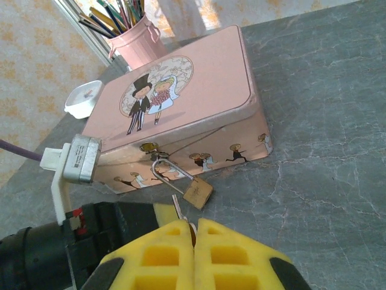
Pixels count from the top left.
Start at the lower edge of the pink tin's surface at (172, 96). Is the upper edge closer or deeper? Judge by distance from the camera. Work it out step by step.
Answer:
Normal (right, down, forward): x=-0.45, y=-0.59, z=-0.67
Result: Deeper.
